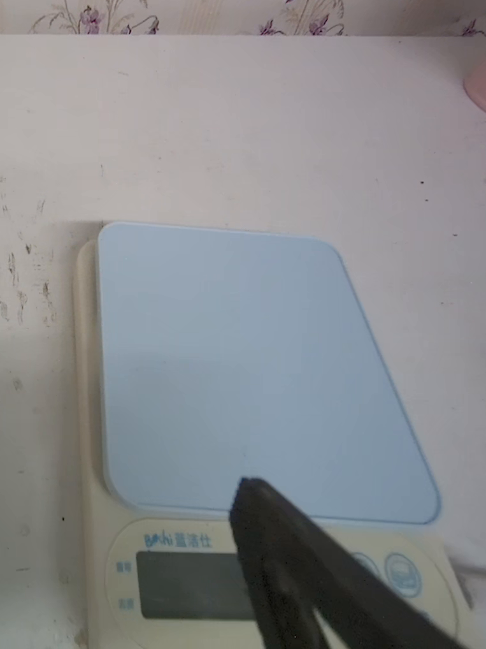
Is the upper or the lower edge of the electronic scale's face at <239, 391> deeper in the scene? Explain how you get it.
Normal (right, down, forward): x=0.42, y=-0.45, z=-0.78
Result: The upper edge.
